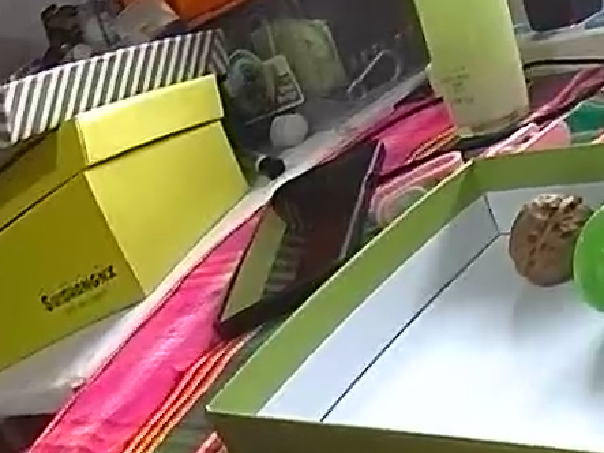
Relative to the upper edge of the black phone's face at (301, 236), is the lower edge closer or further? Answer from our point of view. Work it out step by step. Normal (right, down, forward): (-0.48, -0.82, -0.32)
Result: Closer
